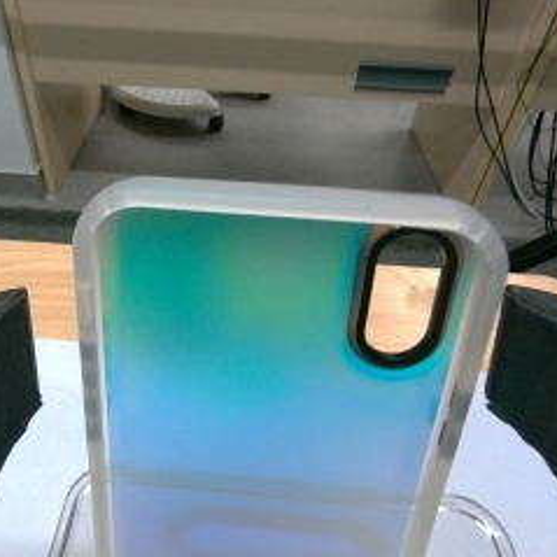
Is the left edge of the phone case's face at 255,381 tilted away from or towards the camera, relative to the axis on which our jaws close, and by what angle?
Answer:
away by 2°
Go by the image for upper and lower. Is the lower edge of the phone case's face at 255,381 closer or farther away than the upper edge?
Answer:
farther away
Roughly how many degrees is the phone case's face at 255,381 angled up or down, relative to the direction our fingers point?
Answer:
down by 8°
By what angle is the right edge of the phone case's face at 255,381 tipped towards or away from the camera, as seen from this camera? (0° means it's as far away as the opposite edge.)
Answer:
away by 2°
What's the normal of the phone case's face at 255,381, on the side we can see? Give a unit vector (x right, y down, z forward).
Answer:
x=0.07, y=0.44, z=-0.90
